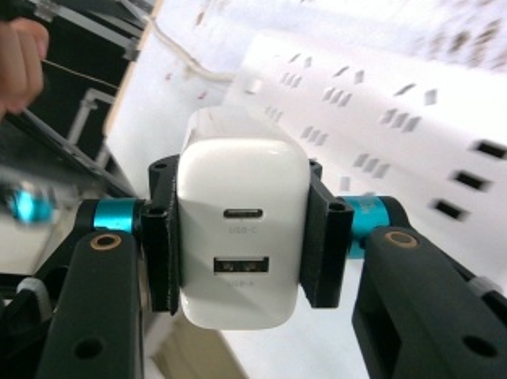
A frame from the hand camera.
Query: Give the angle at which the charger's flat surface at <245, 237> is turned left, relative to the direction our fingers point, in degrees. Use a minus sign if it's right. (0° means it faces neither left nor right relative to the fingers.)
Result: 3
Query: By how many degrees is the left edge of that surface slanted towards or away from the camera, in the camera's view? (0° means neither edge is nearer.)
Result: 5 degrees towards.
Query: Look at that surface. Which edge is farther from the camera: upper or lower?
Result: Lower.
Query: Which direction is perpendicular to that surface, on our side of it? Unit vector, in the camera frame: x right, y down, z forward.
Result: x=0.11, y=0.32, z=-0.94
